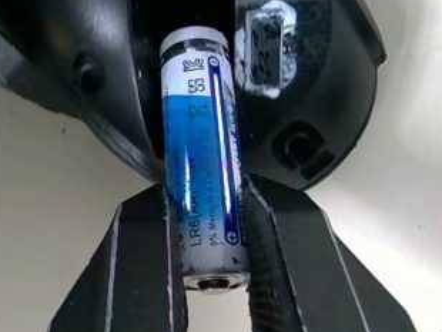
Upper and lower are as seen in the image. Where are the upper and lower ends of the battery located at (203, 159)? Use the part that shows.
(193, 26) and (212, 291)

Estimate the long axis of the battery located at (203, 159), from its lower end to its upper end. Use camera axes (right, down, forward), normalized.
[-0.08, -0.90, 0.43]

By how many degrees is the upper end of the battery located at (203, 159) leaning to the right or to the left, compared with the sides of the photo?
left by 4°

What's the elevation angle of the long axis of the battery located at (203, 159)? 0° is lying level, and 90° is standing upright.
25°

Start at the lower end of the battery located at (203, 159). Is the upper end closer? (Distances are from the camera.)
no

